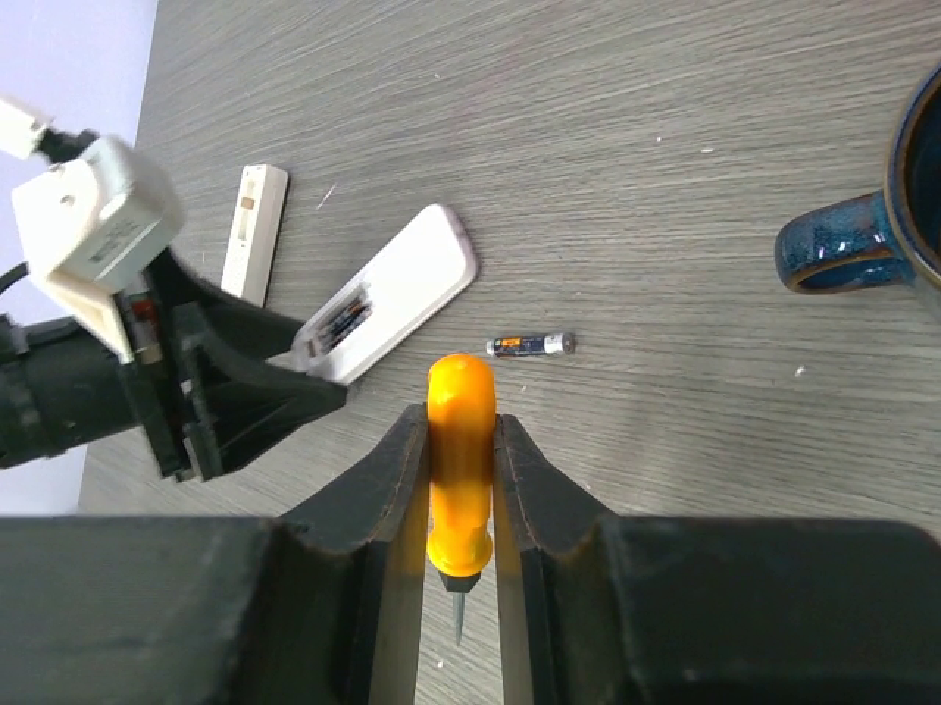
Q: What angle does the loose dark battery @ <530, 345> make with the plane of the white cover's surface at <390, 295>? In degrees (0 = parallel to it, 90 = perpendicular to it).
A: 4 deg
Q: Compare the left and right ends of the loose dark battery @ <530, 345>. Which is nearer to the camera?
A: right
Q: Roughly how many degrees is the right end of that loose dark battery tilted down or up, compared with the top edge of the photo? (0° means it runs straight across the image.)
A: up by 4 deg
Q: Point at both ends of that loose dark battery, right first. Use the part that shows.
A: <576, 342> and <485, 348>
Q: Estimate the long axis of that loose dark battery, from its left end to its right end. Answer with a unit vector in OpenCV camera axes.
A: x=0.77, y=-0.05, z=-0.64
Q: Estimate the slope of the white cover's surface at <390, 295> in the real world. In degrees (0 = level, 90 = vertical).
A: 6 deg
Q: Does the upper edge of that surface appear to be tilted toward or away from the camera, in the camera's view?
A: away
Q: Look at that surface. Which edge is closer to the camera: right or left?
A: right
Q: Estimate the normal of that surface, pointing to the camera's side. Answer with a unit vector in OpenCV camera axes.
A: x=-0.58, y=-0.18, z=-0.79
